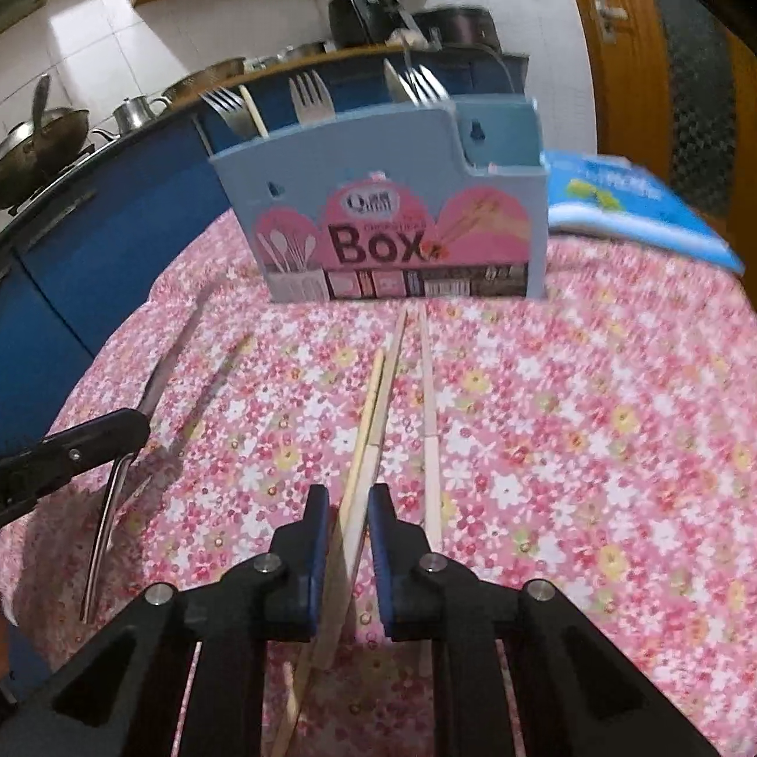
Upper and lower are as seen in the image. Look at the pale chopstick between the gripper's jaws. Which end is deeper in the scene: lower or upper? Upper
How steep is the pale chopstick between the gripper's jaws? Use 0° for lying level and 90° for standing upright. 1 degree
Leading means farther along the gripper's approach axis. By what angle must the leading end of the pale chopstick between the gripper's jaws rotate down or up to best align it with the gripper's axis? Turn it 40 degrees down
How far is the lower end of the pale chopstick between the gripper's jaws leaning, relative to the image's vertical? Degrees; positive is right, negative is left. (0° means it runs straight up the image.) -13
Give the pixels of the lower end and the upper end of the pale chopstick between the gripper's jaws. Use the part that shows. x=320, y=669 and x=402, y=306
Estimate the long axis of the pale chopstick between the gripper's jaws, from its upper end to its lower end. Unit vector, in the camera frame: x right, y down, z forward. [-0.17, 0.75, -0.64]
